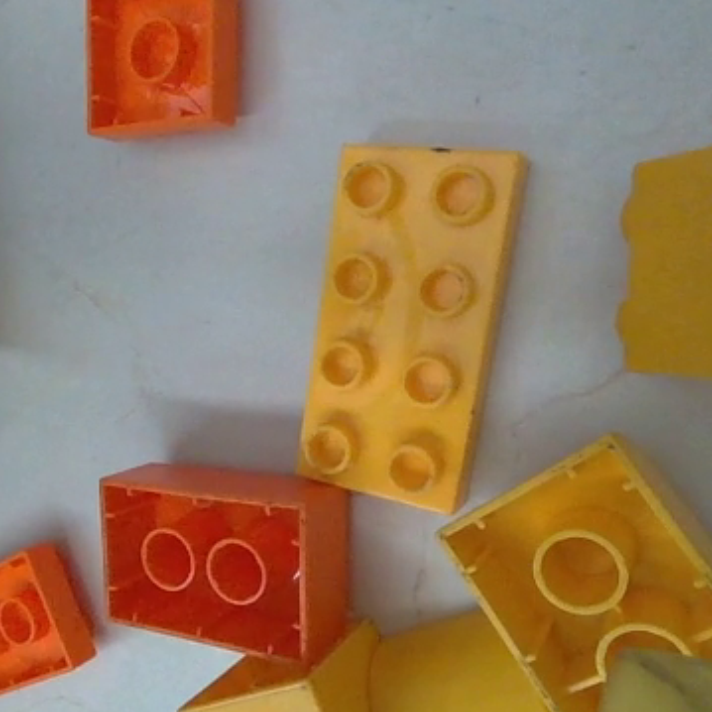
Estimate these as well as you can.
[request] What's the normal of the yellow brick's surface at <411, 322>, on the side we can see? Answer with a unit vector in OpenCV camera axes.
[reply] x=-0.37, y=0.04, z=-0.93
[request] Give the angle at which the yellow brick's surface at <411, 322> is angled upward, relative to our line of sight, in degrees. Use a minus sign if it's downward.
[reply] 0
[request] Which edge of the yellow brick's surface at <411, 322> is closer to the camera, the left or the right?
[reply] the right edge
